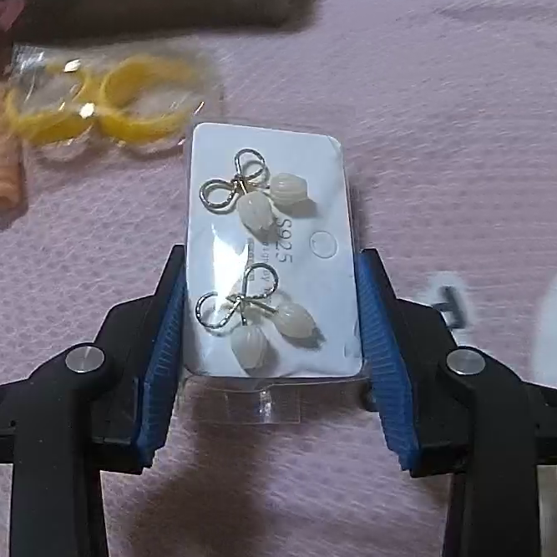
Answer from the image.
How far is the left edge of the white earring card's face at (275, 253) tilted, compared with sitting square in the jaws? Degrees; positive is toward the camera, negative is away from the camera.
3
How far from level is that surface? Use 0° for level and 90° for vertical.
12°
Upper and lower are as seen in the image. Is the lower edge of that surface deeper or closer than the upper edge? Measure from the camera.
closer
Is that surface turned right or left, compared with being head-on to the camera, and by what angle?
4° right
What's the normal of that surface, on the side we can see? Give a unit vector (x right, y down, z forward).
x=0.07, y=-0.32, z=-0.94
